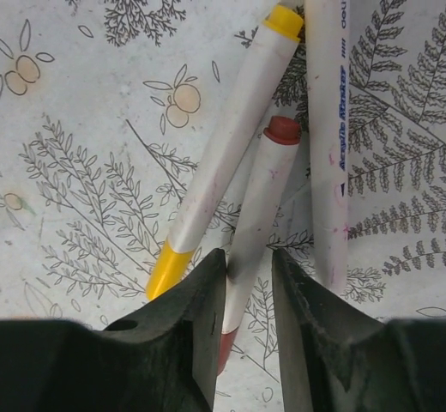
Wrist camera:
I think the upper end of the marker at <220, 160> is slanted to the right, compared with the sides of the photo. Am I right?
Yes.
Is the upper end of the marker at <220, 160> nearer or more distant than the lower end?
Nearer.
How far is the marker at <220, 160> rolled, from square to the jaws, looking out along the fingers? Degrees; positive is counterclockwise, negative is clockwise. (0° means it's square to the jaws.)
-28
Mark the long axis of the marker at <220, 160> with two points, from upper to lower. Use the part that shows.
<290, 9> and <155, 301>
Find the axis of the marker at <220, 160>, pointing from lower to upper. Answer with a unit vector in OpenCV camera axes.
x=0.40, y=-0.81, z=-0.42
